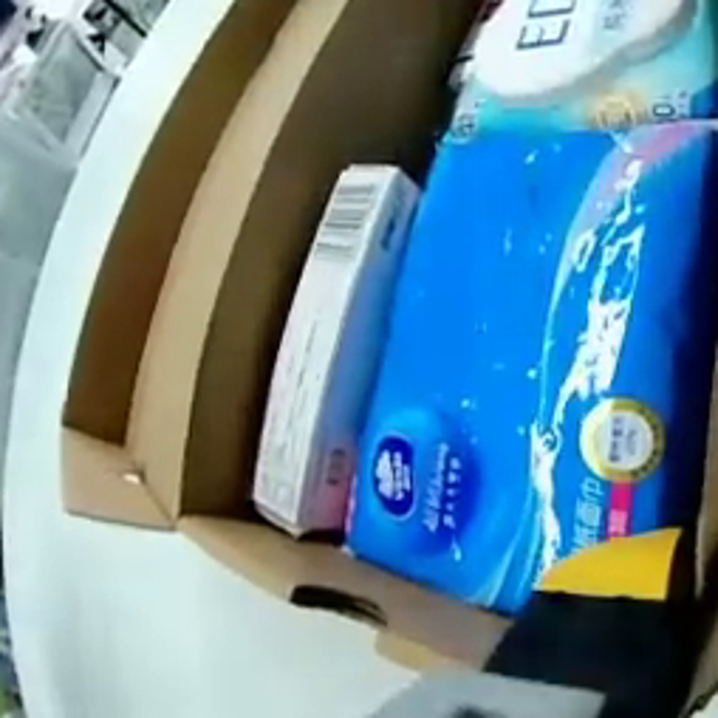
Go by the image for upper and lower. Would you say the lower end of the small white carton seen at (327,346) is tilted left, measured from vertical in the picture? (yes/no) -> Yes.
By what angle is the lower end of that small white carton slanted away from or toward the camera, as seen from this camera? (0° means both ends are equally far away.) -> Toward the camera by 6 deg.
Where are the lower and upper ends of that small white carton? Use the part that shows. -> (295,534) and (383,163)
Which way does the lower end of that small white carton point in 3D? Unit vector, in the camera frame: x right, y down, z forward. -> (-0.25, 0.96, -0.10)
